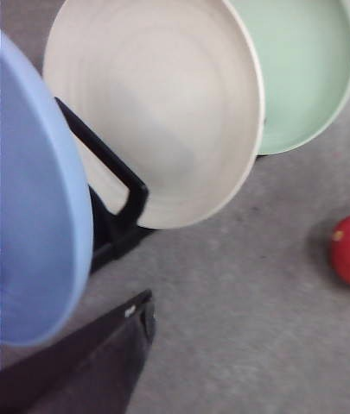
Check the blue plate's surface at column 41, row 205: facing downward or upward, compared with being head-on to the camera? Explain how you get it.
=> Normal (right, down, forward): x=-0.81, y=0.23, z=-0.54
Result: downward
